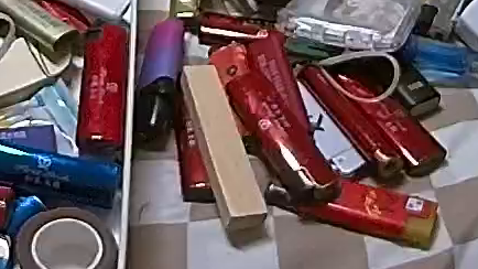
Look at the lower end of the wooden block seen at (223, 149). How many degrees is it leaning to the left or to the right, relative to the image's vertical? Right by 18°
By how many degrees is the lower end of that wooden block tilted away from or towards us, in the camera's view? Towards by 35°
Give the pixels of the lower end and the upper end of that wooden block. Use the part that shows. (251, 235) and (196, 62)
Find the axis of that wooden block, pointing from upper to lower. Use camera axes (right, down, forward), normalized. [0.26, 0.77, -0.58]
